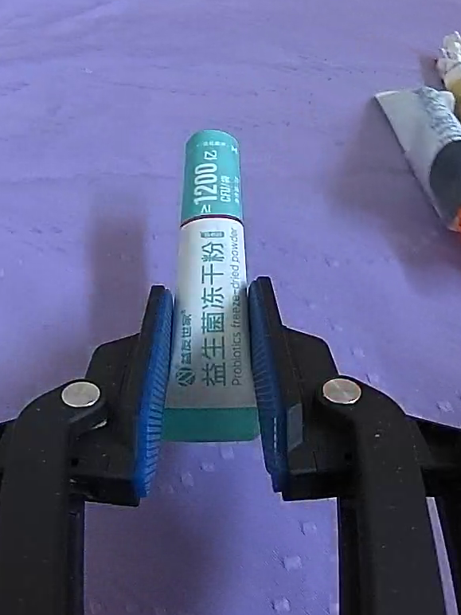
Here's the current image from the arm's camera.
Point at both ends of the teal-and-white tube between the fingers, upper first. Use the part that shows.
213,130 and 207,443
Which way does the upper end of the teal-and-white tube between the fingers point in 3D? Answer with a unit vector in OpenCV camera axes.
(-0.01, -0.89, 0.46)
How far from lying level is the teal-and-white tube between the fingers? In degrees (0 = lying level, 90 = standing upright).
5 deg.
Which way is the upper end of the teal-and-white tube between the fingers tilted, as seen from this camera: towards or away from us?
Away.
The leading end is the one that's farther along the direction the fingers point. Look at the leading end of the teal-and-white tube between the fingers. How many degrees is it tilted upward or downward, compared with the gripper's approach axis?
32 deg up.
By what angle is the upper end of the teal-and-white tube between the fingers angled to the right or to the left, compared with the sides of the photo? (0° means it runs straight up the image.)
1 deg right.
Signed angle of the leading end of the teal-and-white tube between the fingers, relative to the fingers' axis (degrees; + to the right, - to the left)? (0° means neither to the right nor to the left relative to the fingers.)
2
